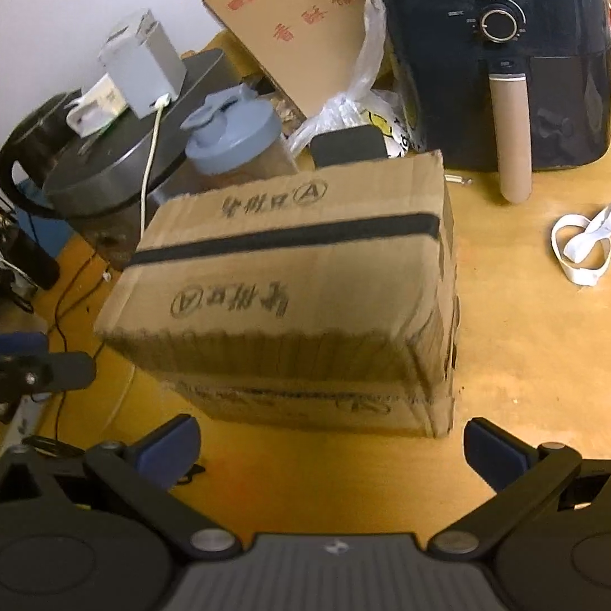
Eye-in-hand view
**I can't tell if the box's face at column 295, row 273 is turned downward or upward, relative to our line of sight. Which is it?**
up

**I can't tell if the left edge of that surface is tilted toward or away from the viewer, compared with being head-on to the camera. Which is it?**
away

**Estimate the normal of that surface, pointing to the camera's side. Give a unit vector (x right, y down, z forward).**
(-0.38, -0.55, -0.74)

